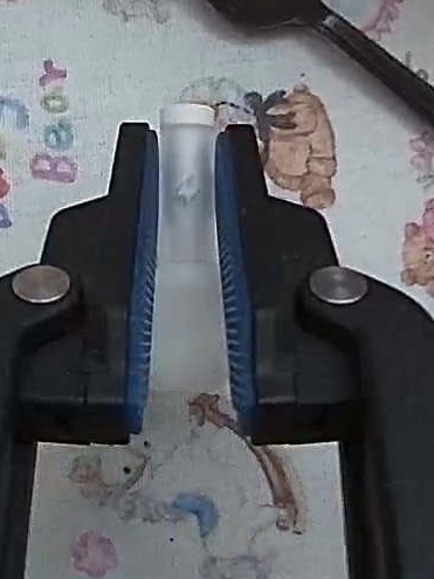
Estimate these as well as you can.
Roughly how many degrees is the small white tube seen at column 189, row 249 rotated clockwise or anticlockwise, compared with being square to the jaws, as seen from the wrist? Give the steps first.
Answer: Ends: upper column 187, row 103; lower column 191, row 393
Axis, lower to upper (right, down, forward): x=0.00, y=-0.80, z=-0.60
Fingers: x=-0.06, y=-0.66, z=0.74
Result: anticlockwise by 1°
